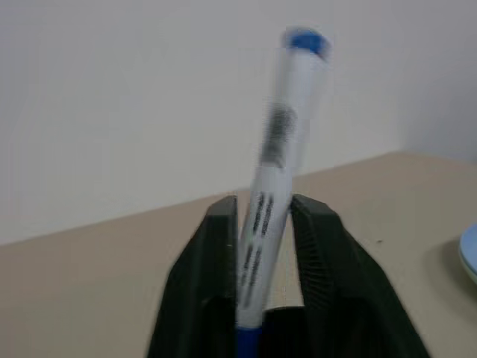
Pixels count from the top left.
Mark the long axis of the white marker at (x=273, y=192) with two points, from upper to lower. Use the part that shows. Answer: (x=307, y=29) and (x=237, y=357)
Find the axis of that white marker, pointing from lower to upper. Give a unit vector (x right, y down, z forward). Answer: x=0.20, y=-0.98, z=-0.07
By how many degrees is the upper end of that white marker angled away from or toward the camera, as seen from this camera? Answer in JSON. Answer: {"direction": "toward", "degrees": 7}
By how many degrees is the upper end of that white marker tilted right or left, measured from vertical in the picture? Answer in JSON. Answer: {"direction": "right", "degrees": 12}
